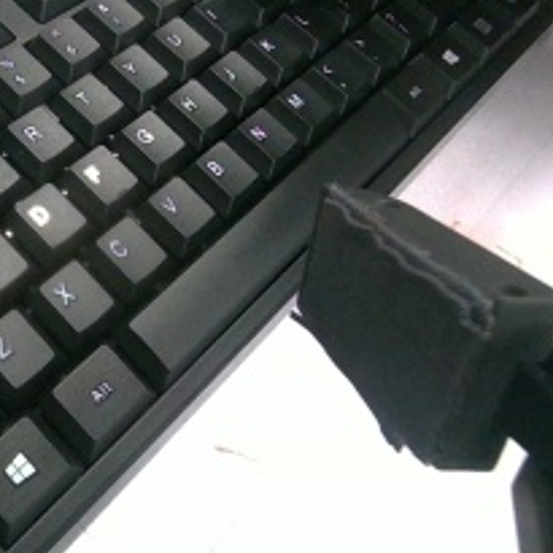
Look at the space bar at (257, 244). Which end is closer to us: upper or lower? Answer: the lower end
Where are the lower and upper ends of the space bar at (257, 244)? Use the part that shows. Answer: (138, 368) and (393, 101)
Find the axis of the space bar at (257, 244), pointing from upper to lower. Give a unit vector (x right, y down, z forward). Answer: [-0.52, 0.61, -0.60]
